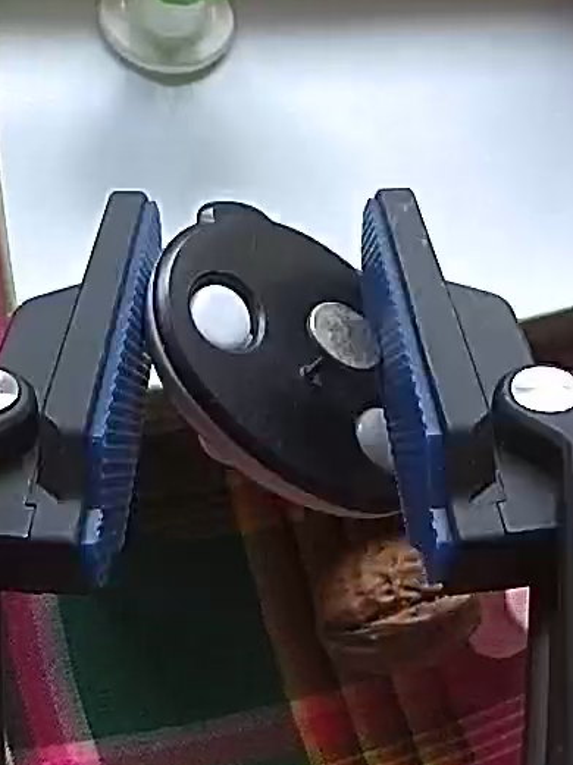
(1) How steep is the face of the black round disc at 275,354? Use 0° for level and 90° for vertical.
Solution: 14 deg
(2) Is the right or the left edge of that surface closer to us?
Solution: left
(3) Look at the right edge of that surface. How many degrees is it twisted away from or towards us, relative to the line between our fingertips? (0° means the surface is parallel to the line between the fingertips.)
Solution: away by 24 deg
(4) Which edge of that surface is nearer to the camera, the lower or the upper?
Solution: lower
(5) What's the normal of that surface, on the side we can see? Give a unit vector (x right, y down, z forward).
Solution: x=0.45, y=-0.36, z=-0.82
